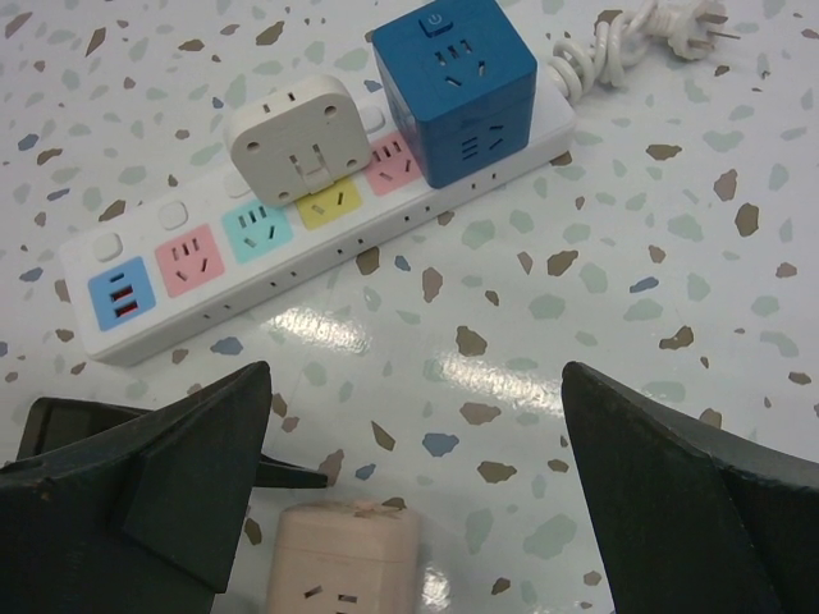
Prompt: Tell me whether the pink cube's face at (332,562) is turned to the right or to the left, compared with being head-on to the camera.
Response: Left.

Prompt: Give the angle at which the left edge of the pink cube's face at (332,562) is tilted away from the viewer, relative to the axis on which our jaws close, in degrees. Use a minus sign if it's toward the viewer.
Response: 9

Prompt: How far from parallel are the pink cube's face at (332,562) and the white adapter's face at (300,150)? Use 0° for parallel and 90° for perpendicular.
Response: 81°.

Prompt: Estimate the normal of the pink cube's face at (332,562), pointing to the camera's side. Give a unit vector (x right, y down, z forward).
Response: (-0.17, -0.29, -0.94)

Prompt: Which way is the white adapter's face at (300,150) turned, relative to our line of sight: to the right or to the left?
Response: Right.

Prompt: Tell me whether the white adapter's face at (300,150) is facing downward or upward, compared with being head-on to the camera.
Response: Down.

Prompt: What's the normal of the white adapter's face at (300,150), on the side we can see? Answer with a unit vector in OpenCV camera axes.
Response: (0.40, 0.78, -0.48)

